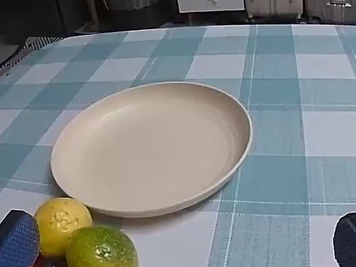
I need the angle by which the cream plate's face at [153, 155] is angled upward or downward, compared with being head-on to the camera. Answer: upward by 48 degrees
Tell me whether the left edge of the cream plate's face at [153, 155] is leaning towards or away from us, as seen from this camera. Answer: away from us
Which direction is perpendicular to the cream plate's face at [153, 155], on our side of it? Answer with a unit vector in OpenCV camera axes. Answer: (-0.13, -0.77, -0.63)
